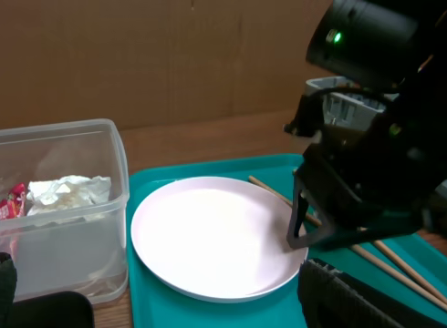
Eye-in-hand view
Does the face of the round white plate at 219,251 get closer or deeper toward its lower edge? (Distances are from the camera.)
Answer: closer
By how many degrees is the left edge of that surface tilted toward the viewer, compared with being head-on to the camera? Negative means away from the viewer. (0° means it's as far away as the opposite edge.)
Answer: 8
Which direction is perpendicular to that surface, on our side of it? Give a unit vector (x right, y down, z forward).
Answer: [0.08, -0.85, -0.52]
